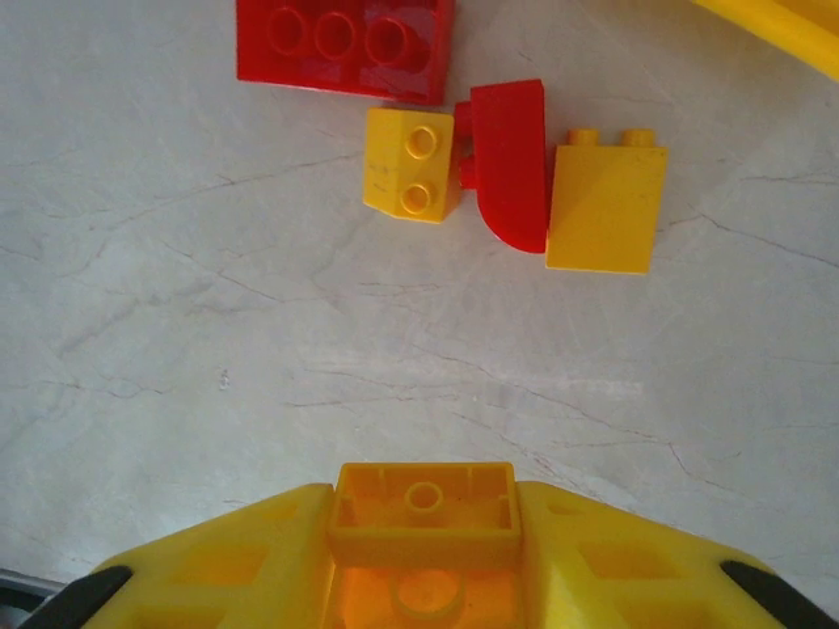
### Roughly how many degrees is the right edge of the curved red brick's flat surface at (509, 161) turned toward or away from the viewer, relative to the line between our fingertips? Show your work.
Normal (right, down, forward): x=-0.22, y=0.35, z=-0.91
Line between the fingertips: x=1.00, y=-0.01, z=0.00
Result: 13° toward the viewer

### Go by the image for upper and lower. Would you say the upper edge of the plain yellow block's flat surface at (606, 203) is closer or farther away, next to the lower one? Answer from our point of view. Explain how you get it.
Normal (right, down, forward): x=-0.21, y=0.35, z=-0.91
Result: closer

